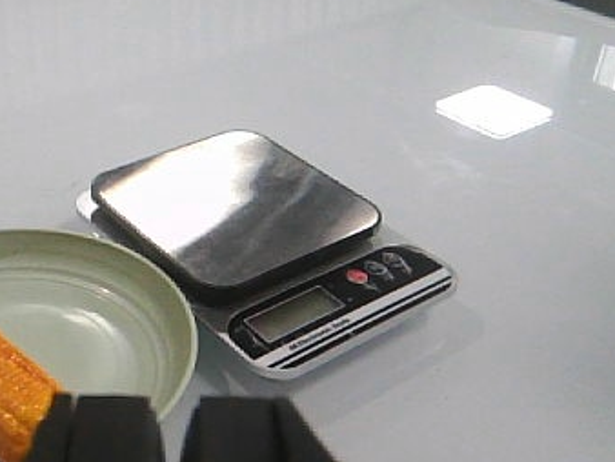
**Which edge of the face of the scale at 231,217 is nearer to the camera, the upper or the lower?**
lower

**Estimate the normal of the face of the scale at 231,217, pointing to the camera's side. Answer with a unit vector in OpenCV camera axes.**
[0.11, -0.83, -0.55]

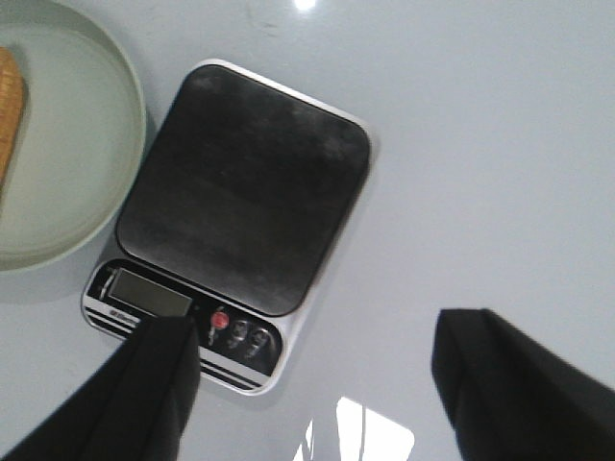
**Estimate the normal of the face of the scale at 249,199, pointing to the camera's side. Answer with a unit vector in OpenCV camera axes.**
[-0.01, -0.03, -1.00]

